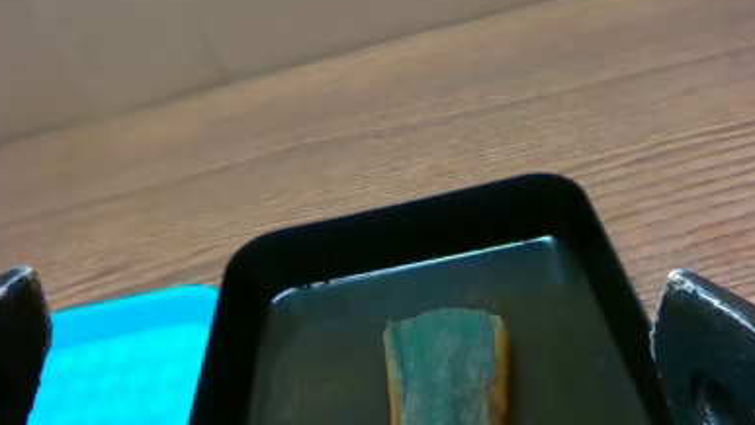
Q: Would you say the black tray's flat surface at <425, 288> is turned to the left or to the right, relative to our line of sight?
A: to the left
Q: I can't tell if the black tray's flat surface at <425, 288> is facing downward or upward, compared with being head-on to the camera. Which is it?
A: upward
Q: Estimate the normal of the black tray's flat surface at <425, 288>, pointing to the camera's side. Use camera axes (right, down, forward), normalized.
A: (-0.27, -0.74, -0.61)
